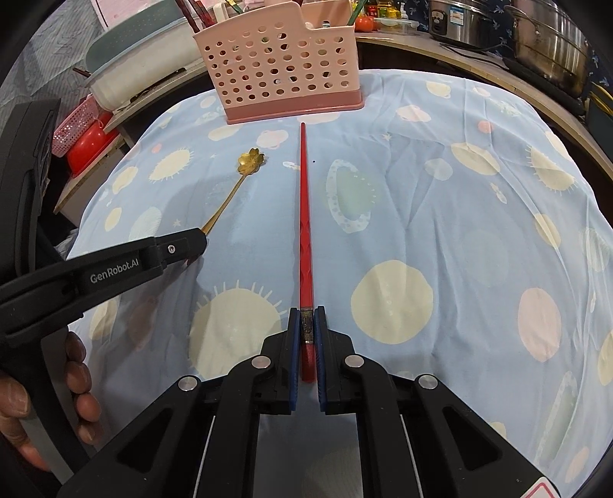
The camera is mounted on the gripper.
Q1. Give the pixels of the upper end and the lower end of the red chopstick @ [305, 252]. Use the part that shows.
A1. [302, 122] and [308, 382]

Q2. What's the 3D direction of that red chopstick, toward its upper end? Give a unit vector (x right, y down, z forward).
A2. (-0.02, -0.82, 0.57)

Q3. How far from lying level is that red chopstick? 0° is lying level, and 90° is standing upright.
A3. 2 degrees.

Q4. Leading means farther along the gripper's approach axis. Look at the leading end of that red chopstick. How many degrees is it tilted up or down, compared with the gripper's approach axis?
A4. 42 degrees up.

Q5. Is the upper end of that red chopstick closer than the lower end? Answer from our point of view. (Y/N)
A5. N

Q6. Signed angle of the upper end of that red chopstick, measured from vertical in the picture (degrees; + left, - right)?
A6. 1

